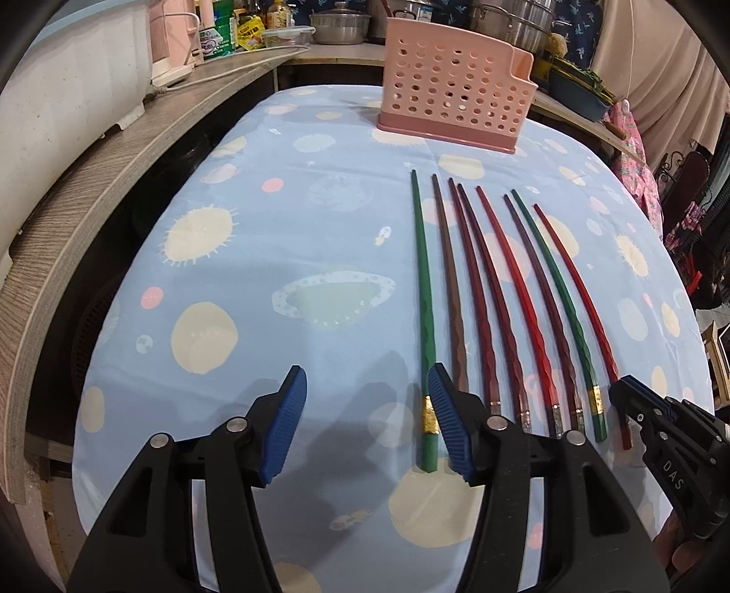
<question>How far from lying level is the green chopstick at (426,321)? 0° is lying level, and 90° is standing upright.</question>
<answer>0 degrees</answer>
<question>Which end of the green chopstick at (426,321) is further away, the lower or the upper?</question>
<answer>The upper end</answer>
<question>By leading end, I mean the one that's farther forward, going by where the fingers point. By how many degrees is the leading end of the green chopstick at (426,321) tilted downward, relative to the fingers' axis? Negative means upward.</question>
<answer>-43</answer>
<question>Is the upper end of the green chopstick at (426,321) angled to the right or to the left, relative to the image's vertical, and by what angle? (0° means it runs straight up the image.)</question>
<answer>3 degrees to the left</answer>
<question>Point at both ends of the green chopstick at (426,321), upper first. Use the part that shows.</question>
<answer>(413,169) and (427,472)</answer>
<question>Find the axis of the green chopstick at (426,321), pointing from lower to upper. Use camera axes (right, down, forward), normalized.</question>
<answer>[0.06, -0.85, 0.52]</answer>
